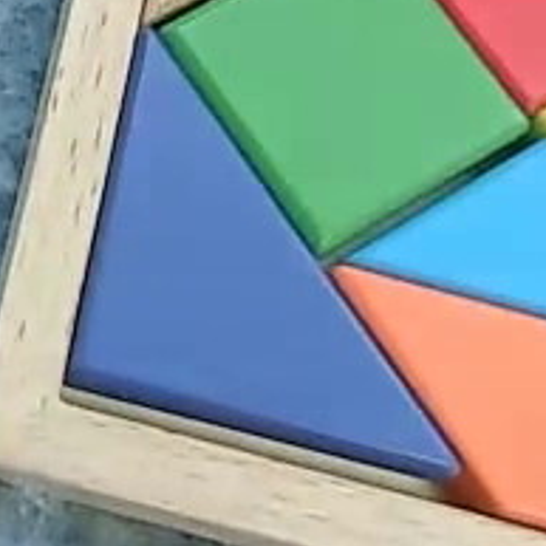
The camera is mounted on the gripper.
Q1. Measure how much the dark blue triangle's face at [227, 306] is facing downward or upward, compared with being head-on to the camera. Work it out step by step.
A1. Normal (right, down, forward): [0.33, -0.28, -0.90]
Result: 16 degrees up.

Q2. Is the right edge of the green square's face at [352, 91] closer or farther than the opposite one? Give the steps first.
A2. Normal (right, down, forward): [0.36, -0.31, -0.88]
Result: Farther.

